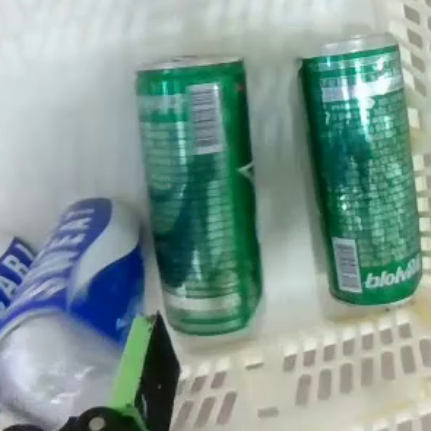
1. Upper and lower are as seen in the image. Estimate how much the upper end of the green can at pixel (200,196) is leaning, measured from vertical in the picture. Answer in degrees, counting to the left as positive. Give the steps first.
Ends: upper (184,57); lower (220,334)
Result: 7
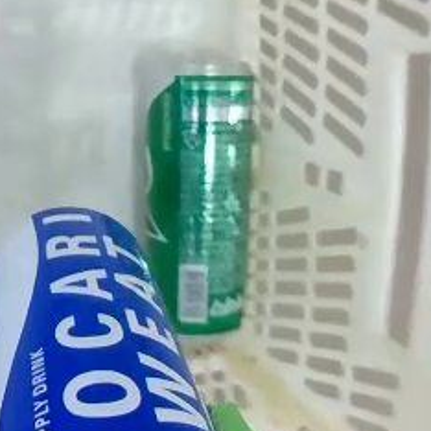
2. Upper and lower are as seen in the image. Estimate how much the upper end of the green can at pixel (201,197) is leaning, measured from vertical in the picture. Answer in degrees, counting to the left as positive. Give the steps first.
Ends: upper (201,57); lower (197,336)
Result: -1
